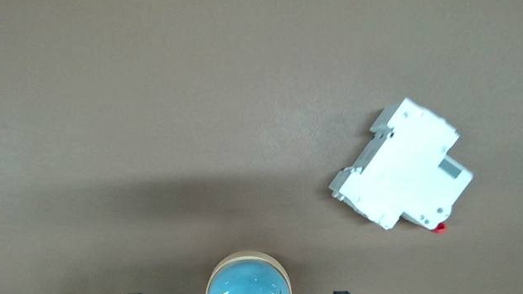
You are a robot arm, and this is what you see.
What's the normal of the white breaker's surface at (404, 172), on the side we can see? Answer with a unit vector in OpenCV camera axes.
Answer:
(-0.01, -0.04, -1.00)
